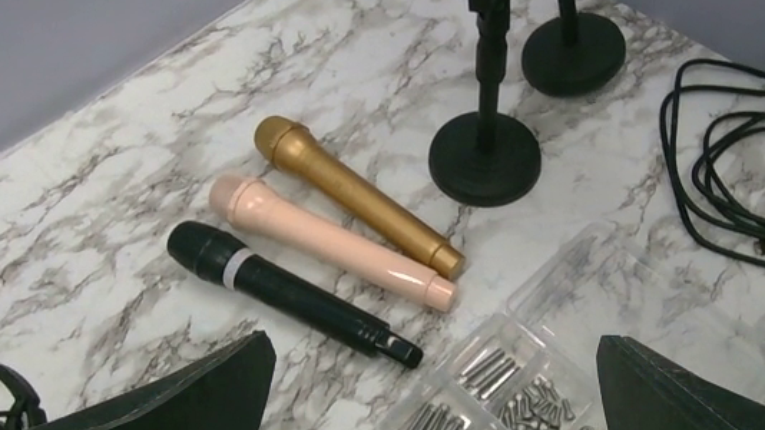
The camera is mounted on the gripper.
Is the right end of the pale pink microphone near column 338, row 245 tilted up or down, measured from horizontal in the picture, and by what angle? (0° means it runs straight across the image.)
26° down
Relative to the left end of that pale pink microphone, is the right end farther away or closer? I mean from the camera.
closer
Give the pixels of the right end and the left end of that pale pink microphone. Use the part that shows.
column 452, row 300 and column 213, row 185
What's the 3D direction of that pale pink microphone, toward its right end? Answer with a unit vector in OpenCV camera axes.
[0.87, 0.40, -0.31]
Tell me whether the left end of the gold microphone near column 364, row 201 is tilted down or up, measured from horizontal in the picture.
up
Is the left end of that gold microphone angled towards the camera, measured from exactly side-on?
no
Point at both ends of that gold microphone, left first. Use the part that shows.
column 259, row 124 and column 460, row 271
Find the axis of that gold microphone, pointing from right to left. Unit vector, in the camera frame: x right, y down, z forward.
[-0.75, -0.55, 0.37]
